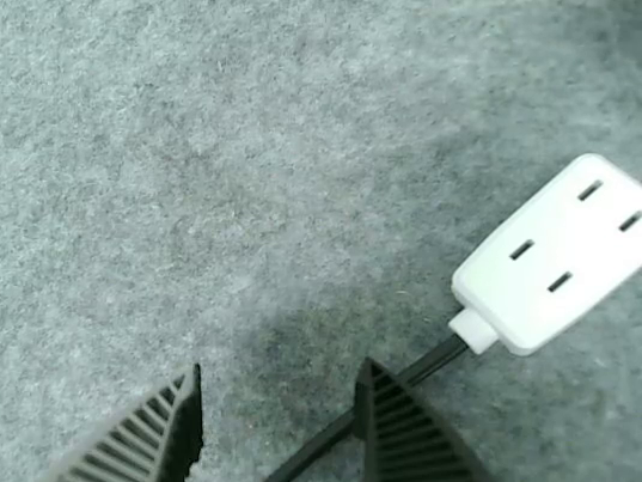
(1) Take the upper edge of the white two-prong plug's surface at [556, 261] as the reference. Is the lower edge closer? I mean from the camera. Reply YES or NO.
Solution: YES
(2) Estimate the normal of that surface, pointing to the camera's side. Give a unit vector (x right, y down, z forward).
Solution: x=-0.29, y=-0.32, z=-0.90
